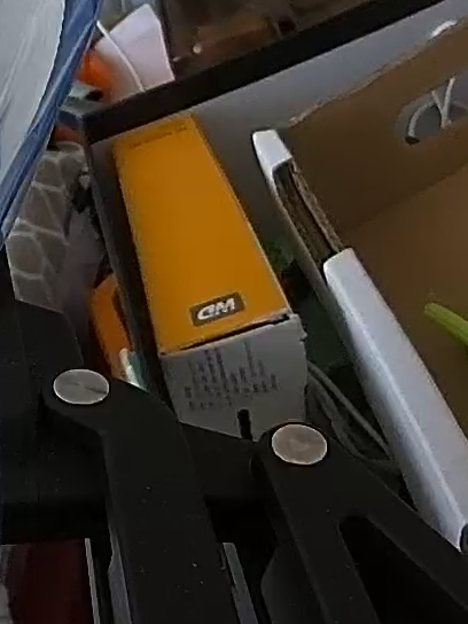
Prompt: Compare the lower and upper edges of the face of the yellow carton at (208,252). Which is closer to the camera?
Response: lower

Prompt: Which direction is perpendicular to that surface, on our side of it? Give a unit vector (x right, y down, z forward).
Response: x=-0.18, y=-0.73, z=-0.66

